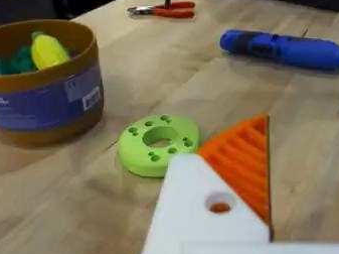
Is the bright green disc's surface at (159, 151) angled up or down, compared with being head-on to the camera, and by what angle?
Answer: up by 48°
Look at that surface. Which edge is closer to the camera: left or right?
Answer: the right edge
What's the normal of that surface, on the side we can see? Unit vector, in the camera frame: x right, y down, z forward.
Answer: [-0.12, -0.78, -0.62]
